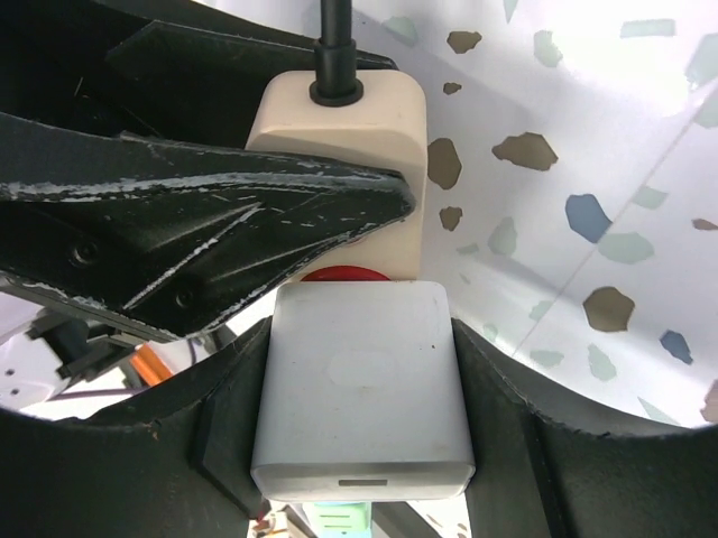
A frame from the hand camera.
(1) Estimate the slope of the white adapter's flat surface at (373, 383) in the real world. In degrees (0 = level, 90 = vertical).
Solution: 87 deg
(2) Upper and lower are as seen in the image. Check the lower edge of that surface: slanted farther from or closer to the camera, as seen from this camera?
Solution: closer
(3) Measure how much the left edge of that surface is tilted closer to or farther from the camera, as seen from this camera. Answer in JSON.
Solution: {"direction": "closer", "degrees": 1}
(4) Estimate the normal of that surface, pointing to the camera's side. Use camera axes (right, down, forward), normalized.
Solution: [-0.01, -0.64, -0.77]
